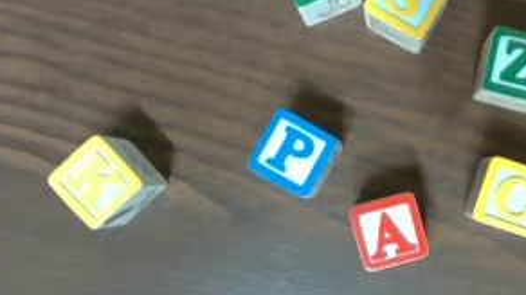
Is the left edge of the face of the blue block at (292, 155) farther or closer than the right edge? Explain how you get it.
Normal (right, down, forward): (-0.20, -0.07, -0.98)
Result: Farther.
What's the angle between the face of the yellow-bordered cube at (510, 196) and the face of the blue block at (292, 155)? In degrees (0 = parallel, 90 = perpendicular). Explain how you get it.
Normal (right, down, forward): (-0.21, -0.06, -0.98)
Other normal: (-0.20, -0.07, -0.98)
Result: 1°.
